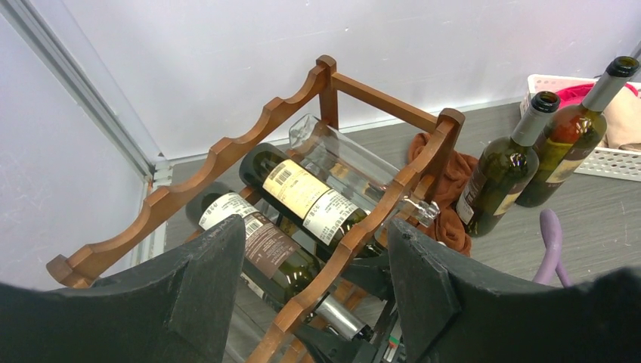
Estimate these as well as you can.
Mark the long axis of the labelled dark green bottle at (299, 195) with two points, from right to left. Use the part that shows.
(350, 237) and (247, 153)
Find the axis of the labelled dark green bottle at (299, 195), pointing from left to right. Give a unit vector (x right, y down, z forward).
x=0.74, y=0.57, z=-0.36
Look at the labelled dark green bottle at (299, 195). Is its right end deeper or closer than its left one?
closer
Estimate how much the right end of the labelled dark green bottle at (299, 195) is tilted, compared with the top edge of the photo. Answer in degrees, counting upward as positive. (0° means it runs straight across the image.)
-39
